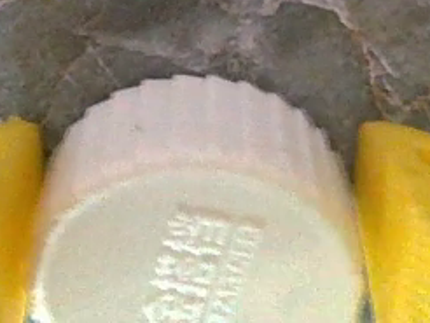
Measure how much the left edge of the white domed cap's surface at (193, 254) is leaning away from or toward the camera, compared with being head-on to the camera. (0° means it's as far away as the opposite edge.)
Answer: 0°
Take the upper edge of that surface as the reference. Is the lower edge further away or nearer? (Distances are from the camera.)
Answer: Further away
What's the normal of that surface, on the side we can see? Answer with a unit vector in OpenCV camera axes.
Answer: x=0.03, y=0.62, z=-0.78
